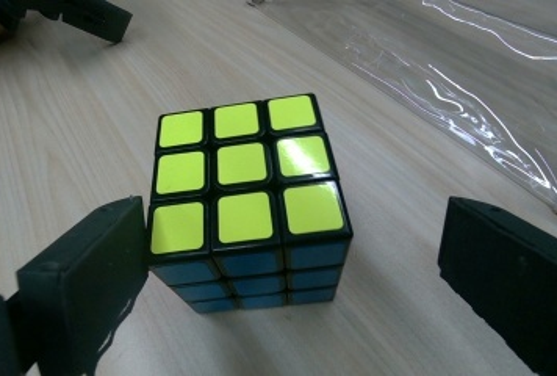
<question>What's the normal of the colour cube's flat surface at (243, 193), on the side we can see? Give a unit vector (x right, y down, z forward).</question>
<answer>(-0.10, -0.51, -0.85)</answer>
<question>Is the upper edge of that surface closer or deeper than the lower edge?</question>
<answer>deeper</answer>
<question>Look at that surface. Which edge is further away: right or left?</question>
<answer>the left edge</answer>
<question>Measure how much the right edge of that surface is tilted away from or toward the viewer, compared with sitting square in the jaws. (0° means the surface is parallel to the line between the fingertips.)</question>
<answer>8° toward the viewer</answer>
